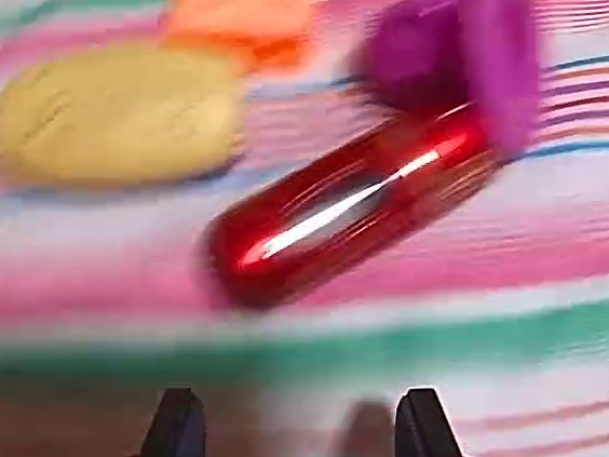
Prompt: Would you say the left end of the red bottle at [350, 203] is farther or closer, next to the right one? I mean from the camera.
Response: closer

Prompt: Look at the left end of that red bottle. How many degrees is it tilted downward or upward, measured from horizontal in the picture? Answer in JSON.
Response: {"direction": "down", "degrees": 28}

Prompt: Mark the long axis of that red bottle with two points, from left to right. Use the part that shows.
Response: [216, 275] and [485, 130]

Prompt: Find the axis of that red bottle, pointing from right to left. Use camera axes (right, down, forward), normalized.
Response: (-0.87, 0.47, -0.14)

